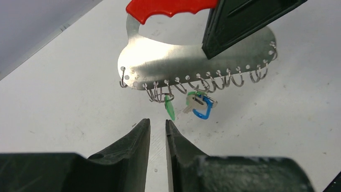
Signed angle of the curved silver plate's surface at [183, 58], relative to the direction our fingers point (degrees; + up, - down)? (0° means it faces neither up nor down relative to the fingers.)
41
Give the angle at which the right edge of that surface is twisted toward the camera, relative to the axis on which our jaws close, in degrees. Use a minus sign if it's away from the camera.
-6
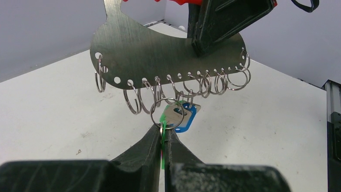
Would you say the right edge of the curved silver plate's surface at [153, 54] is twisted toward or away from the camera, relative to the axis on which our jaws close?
away
